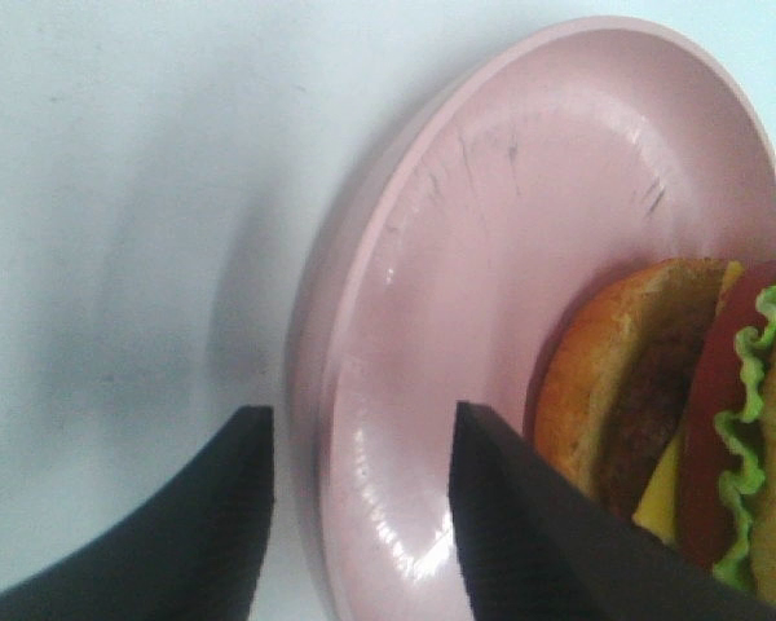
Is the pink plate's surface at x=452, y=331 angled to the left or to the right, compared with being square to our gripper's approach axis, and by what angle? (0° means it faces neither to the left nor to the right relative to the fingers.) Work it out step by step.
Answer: Normal (right, down, forward): [0.63, 0.10, -0.77]
Fingers: [-0.06, -0.39, 0.92]
Result: right by 36 degrees
